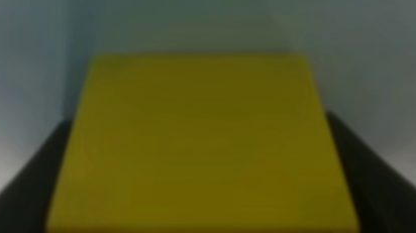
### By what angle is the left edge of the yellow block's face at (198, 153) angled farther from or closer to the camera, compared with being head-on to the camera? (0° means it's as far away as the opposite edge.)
Closer by 2 degrees

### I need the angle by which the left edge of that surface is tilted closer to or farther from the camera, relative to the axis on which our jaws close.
Farther by 1 degree

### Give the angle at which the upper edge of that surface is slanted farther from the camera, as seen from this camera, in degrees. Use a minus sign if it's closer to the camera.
42

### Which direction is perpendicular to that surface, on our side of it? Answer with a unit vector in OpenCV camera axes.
x=0.04, y=-0.71, z=-0.70

